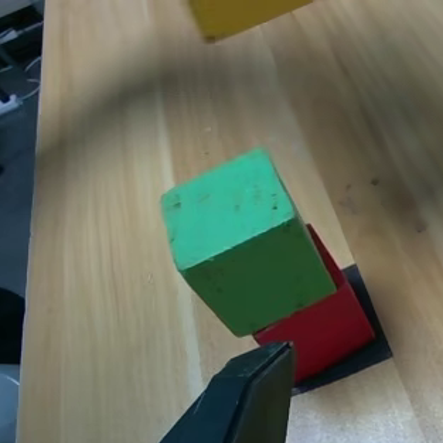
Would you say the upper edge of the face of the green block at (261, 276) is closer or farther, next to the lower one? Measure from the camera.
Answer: Closer.
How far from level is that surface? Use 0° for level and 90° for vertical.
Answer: 86°.
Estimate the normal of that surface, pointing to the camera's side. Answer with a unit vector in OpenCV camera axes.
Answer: x=0.14, y=0.56, z=-0.82
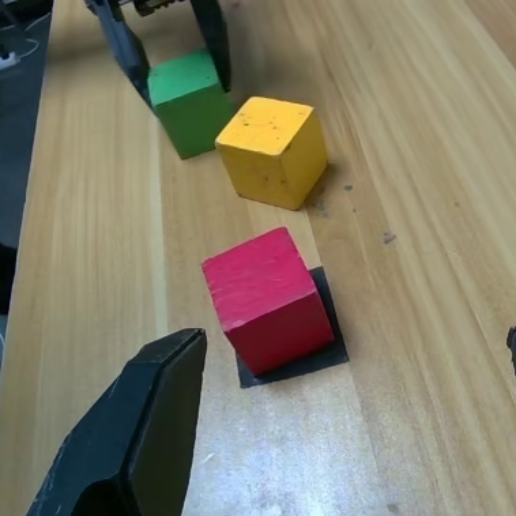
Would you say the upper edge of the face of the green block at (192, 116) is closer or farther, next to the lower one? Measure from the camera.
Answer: Closer.
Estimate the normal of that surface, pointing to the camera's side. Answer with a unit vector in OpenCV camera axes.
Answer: x=0.16, y=0.65, z=-0.74
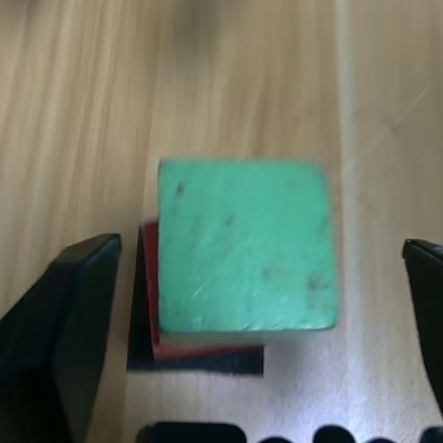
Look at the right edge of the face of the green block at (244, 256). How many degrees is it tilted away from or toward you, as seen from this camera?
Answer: 9° away.
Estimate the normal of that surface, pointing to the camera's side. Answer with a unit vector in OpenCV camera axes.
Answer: x=0.11, y=-0.36, z=-0.93
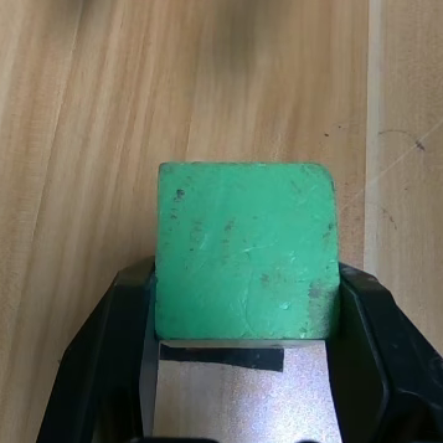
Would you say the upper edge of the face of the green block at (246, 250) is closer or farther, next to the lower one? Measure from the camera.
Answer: Farther.
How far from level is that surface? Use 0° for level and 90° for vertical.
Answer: 4°.
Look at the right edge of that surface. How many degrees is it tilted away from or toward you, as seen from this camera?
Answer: 4° away.
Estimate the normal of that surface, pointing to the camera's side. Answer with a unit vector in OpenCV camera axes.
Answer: x=0.03, y=-0.30, z=-0.95
